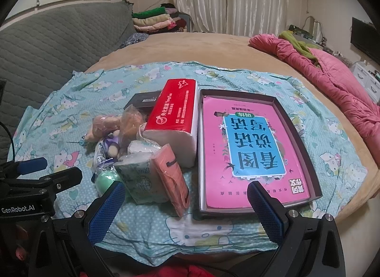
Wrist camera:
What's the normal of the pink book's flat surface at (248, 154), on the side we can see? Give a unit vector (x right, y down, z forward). x=0.01, y=-0.67, z=-0.74
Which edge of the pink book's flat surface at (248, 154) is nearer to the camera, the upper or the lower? the lower edge
